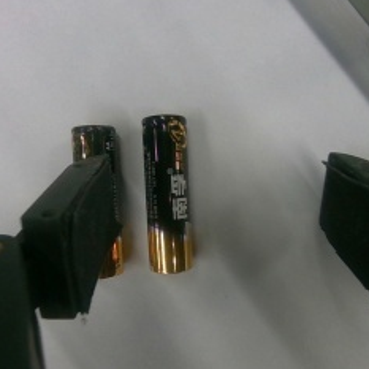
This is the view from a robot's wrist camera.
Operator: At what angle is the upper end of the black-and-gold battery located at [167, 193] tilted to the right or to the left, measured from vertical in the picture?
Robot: left by 2°
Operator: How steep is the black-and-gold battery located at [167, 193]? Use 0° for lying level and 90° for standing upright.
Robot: 0°
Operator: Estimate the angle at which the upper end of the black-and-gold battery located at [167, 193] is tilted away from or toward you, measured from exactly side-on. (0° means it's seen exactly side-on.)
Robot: toward by 5°
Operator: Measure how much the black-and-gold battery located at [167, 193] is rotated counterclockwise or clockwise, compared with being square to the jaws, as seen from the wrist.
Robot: CCW by 2°
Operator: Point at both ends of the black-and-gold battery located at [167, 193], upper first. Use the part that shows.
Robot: [165, 114] and [170, 273]
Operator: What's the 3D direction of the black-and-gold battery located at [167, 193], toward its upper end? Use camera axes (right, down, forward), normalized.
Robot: (-0.03, -1.00, -0.06)
